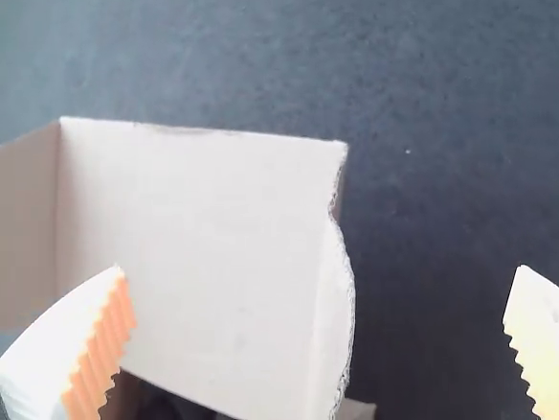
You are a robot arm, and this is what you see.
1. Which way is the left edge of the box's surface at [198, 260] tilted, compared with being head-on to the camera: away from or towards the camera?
Away
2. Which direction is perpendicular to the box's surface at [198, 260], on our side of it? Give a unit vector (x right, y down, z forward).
[-0.43, 0.06, -0.90]
